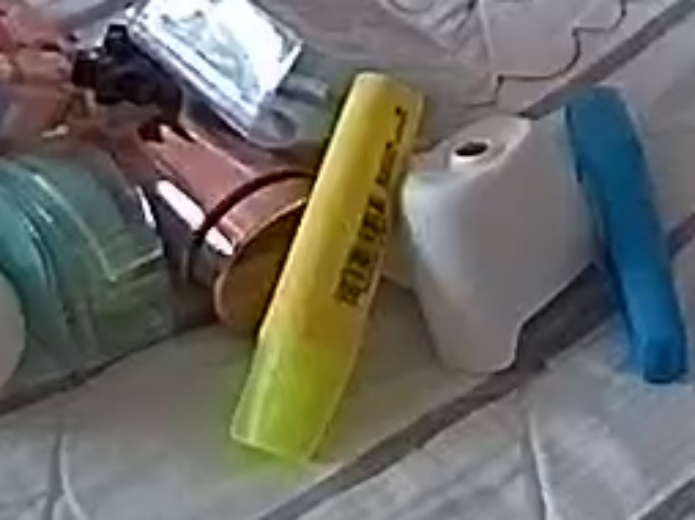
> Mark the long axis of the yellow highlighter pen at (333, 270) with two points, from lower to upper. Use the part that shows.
(275, 463) and (389, 74)
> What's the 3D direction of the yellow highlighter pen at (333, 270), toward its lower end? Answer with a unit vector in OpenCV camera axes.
x=-0.25, y=0.95, z=-0.18
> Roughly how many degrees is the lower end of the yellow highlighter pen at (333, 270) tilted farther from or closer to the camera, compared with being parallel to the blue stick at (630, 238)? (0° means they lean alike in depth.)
31 degrees farther
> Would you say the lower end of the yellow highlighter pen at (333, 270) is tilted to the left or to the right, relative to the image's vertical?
Left
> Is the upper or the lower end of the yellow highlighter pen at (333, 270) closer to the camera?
Lower
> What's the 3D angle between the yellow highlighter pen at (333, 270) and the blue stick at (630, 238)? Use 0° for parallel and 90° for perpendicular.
35 degrees
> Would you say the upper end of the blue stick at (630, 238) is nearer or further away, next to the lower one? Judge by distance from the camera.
Further away
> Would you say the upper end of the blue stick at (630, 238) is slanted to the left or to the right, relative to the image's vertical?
Left
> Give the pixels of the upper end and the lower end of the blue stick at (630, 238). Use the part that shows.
(593, 88) and (666, 387)
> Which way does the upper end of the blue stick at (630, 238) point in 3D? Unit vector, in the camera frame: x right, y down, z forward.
x=-0.03, y=-0.75, z=0.66
